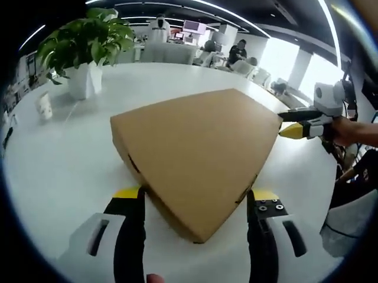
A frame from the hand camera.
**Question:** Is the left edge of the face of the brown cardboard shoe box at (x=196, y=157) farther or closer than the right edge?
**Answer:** Closer.

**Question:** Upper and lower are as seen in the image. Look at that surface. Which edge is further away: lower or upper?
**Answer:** Upper.

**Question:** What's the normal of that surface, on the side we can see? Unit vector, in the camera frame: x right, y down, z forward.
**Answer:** [0.20, -0.67, -0.72]

